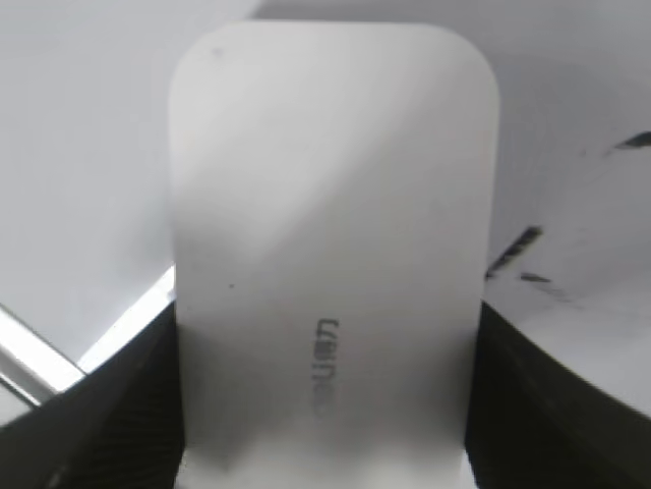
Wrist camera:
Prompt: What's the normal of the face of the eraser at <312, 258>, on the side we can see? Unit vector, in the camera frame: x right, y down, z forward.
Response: (-0.02, 0.23, -0.97)

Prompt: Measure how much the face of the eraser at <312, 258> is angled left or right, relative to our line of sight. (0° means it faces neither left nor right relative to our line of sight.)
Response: 3° left

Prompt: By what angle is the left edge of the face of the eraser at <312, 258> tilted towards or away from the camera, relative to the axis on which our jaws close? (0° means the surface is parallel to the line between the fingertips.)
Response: 3° away from the camera

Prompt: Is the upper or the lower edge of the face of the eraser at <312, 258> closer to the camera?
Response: the upper edge

